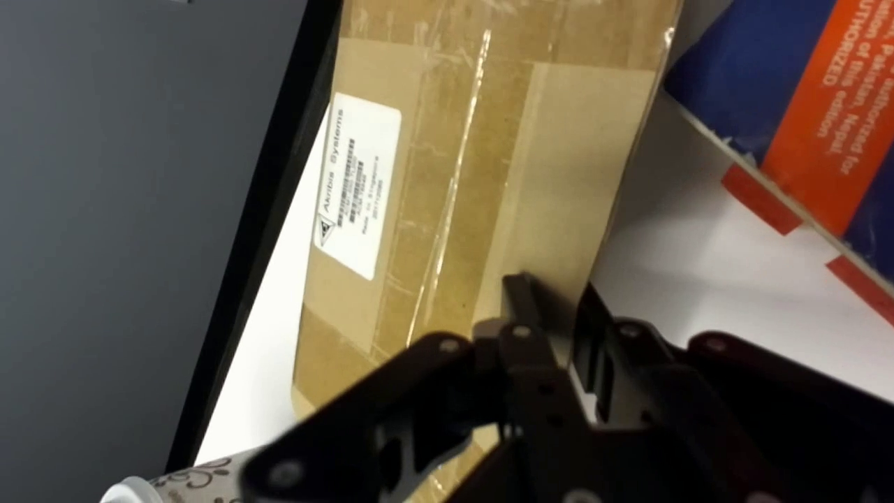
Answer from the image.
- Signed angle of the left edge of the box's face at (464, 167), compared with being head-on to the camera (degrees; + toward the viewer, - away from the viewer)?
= -41
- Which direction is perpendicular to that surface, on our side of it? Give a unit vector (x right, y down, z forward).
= x=-0.68, y=0.09, z=-0.73
